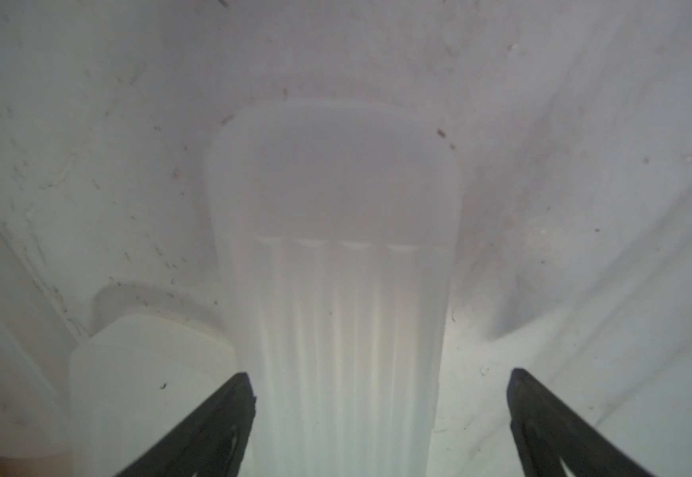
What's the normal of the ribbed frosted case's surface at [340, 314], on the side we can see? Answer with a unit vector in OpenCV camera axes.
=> (-0.18, 0.36, -0.92)
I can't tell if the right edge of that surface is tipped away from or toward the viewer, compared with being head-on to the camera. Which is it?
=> toward
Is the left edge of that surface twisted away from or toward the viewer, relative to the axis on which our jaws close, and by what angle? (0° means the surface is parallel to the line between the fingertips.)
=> 4 degrees away
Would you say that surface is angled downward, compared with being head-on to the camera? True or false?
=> true
